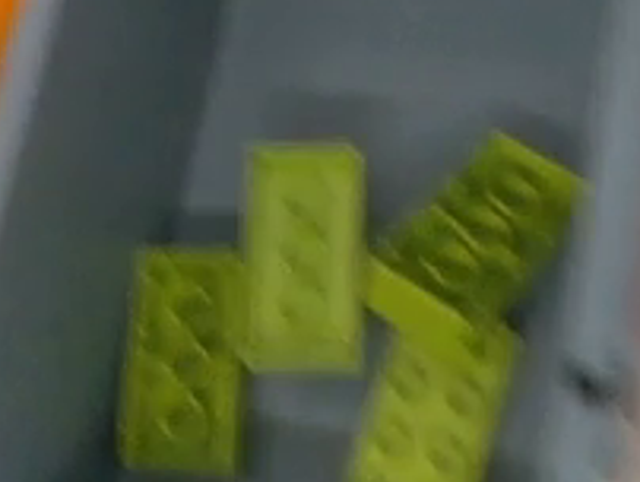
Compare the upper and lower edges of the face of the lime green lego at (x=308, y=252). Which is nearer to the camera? Lower.
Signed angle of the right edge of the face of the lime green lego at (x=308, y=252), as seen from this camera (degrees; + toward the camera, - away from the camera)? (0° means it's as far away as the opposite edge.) 8
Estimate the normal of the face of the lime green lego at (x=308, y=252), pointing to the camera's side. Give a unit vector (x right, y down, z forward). x=-0.12, y=-0.27, z=-0.95
